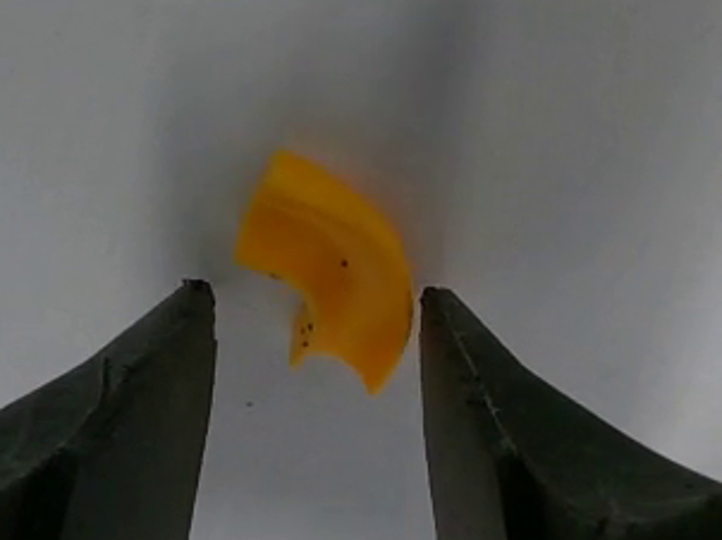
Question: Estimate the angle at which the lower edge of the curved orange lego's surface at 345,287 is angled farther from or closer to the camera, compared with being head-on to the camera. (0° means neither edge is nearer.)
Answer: Farther from the camera by 36°.

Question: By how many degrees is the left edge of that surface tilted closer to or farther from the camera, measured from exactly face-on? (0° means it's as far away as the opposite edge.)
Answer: Closer to the camera by 7°.

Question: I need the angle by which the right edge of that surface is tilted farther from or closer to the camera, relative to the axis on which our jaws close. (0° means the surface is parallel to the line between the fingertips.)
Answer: Farther from the camera by 6°.

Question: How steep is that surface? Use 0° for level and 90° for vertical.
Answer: 7°.

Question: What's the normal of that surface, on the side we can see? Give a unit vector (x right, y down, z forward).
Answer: (0.11, 0.57, -0.82)

